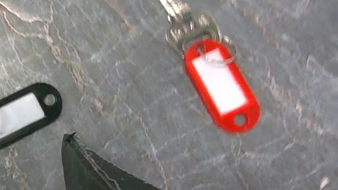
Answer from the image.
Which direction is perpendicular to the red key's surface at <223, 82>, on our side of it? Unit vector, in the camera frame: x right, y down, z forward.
(0.32, -0.14, -0.94)
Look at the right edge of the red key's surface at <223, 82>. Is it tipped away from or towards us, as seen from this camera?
Away
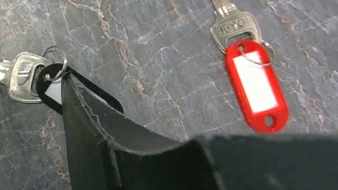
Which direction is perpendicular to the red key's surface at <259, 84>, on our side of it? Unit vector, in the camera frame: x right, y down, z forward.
(0.42, 0.00, -0.91)
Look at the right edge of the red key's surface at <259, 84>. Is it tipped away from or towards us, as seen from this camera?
Away
